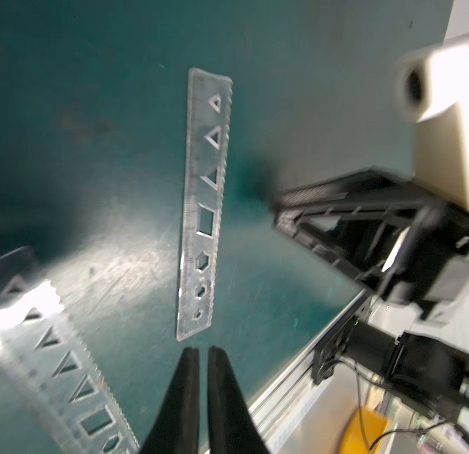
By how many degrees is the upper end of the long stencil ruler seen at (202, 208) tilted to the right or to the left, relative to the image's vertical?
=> right by 4 degrees
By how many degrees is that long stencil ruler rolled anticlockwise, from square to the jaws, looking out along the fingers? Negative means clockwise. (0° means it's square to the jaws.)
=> -4
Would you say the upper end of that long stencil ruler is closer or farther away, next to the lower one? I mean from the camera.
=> closer
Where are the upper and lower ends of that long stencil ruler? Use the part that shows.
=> (211, 69) and (194, 341)
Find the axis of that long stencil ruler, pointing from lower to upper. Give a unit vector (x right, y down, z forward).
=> (0.10, -0.96, -0.26)
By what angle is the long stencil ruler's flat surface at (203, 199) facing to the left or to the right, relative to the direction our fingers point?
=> right by 41 degrees
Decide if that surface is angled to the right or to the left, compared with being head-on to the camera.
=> right
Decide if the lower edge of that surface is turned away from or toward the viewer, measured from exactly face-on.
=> away
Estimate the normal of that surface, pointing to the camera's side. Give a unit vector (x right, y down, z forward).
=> (0.73, 0.25, -0.64)
